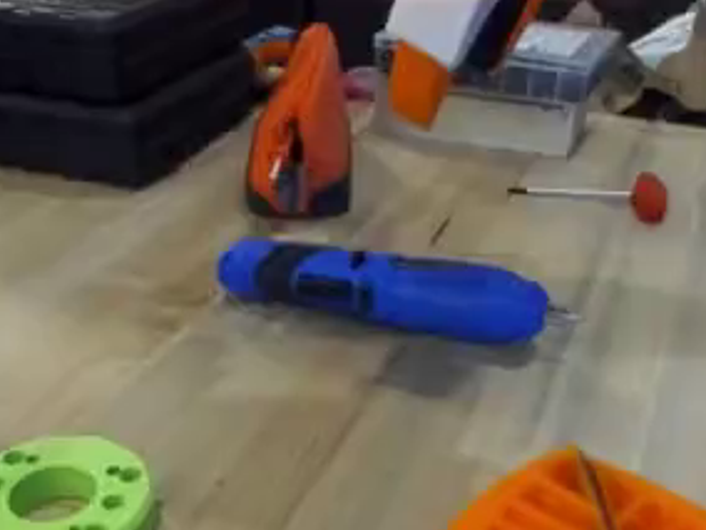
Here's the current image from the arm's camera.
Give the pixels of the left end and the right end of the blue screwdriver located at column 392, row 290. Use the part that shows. column 219, row 264 and column 565, row 316
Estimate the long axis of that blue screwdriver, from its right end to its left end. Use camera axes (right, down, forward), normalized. x=-0.94, y=-0.13, z=0.31
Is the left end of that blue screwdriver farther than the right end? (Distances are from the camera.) yes
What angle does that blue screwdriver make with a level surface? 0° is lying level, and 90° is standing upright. 2°
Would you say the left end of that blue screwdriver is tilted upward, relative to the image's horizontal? yes
